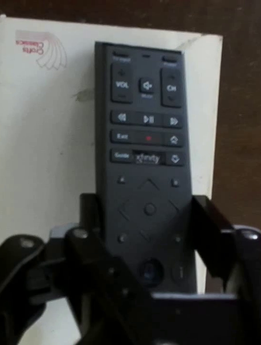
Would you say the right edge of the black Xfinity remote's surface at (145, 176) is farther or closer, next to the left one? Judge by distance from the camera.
Farther
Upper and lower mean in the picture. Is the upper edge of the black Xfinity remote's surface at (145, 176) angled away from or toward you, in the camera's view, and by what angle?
Away by 11°
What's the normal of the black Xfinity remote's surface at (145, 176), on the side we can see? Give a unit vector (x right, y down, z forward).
(0.34, -0.19, -0.92)
